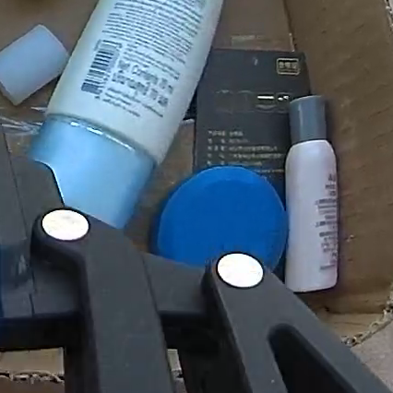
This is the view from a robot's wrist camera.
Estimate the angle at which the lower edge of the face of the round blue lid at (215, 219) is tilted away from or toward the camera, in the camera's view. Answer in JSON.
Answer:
{"direction": "toward", "degrees": 7}
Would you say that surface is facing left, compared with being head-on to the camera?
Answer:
No.
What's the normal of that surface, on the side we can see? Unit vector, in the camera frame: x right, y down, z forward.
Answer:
(0.17, -0.17, -0.97)
